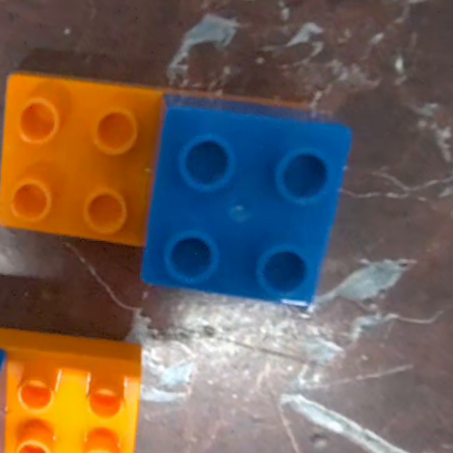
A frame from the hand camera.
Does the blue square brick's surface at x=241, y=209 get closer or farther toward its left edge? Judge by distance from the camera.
closer
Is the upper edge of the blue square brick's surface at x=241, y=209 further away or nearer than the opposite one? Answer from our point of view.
nearer
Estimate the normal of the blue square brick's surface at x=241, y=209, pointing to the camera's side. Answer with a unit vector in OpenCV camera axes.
[0.13, 0.30, -0.95]
